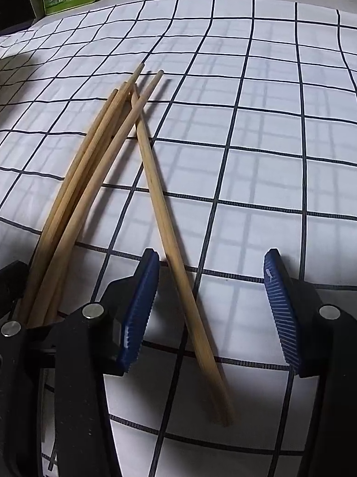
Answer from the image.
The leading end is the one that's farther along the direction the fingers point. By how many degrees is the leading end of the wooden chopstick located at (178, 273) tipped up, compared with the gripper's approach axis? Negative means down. 40
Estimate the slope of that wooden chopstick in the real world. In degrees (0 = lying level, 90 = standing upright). 0 degrees
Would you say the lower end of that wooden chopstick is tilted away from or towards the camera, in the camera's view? Towards
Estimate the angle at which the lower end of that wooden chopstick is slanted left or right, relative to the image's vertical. 17 degrees right
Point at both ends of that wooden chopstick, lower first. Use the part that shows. (230, 424) and (138, 115)
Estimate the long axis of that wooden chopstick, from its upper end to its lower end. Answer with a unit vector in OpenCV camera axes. x=0.25, y=0.86, z=-0.45
